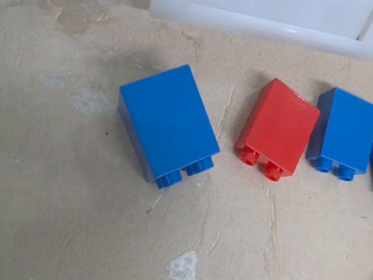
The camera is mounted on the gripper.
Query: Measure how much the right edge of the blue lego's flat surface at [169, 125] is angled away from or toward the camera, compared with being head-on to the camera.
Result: Away by 9 degrees.
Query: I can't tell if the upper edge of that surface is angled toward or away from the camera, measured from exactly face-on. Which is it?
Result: Away.
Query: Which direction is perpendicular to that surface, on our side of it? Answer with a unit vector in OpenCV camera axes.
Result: [0.19, -0.16, -0.97]
